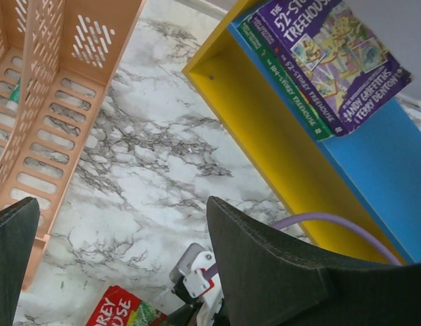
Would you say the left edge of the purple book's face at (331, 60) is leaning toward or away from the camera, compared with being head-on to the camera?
Toward
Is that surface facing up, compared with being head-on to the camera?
Yep
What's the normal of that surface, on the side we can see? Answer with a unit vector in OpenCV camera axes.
[0.41, -0.18, -0.89]
